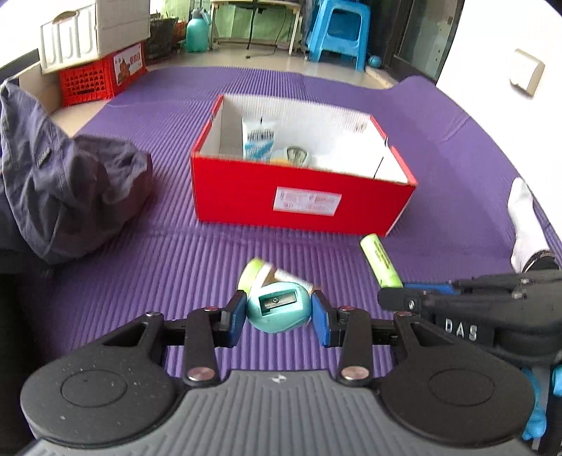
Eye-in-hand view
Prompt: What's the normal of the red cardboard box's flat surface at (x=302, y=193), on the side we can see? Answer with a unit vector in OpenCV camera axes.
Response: x=0.01, y=0.78, z=-0.63

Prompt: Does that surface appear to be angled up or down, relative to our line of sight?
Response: down

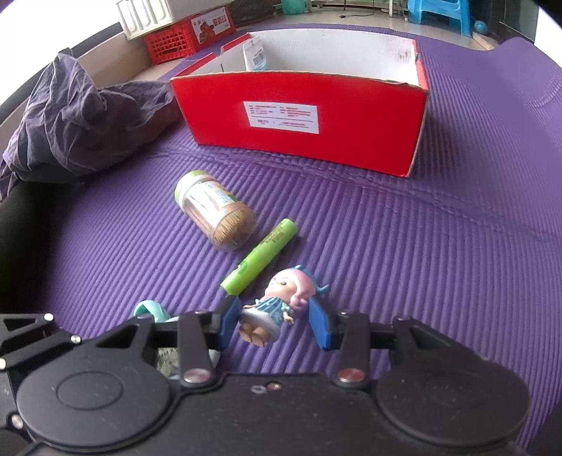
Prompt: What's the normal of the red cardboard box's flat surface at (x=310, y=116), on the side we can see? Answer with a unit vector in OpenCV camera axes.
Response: x=-0.37, y=0.81, z=-0.45

